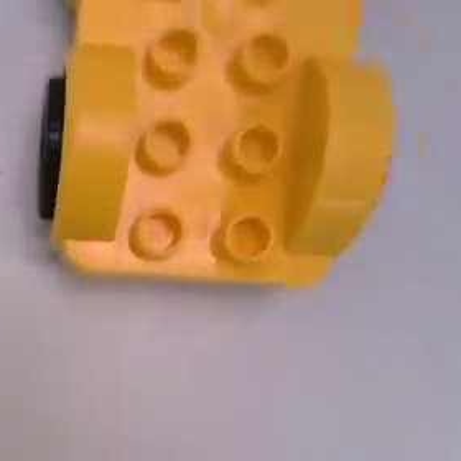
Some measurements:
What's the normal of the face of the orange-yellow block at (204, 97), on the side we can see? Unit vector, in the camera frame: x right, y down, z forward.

x=0.30, y=-0.14, z=-0.95

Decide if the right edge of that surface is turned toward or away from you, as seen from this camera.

away from me

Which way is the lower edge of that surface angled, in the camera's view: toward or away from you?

toward me

